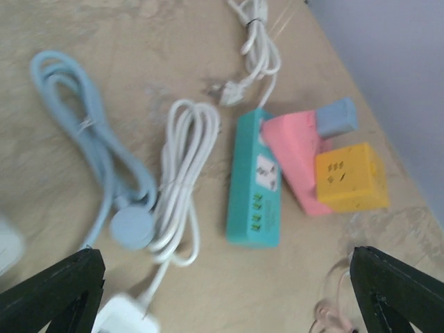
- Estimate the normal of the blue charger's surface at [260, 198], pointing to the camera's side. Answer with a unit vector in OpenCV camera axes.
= [0.63, -0.27, -0.73]
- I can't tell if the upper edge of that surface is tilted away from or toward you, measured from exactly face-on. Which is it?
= away
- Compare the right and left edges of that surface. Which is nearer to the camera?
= left
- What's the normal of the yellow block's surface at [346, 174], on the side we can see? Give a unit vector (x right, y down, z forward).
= [-0.68, -0.35, -0.64]
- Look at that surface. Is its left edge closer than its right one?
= no
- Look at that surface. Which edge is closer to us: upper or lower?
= lower
